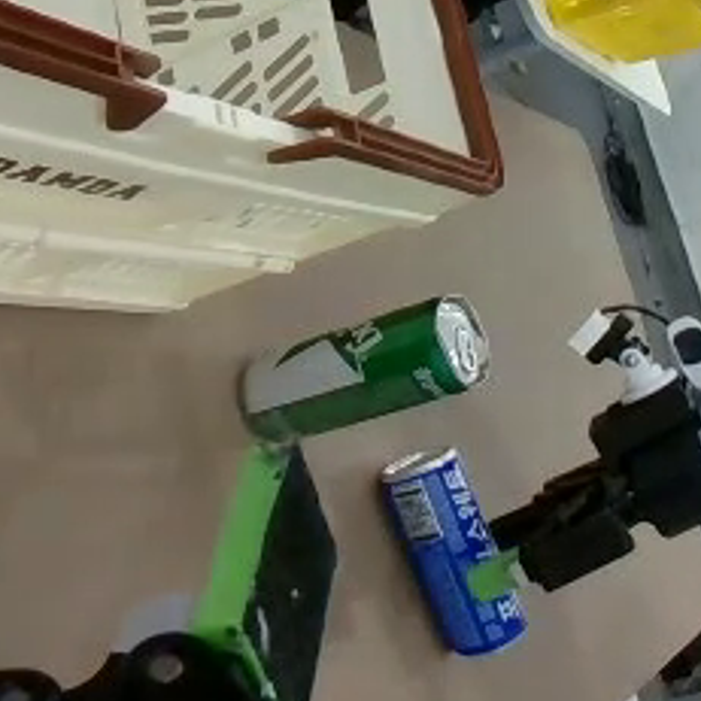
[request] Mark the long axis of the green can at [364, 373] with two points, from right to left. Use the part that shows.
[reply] [485, 335] and [242, 408]
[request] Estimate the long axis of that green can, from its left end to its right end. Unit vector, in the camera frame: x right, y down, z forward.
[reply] (0.82, -0.26, -0.51)
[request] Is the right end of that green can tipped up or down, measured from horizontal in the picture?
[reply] Up.
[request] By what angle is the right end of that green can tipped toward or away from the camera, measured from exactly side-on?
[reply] 30° toward the camera.
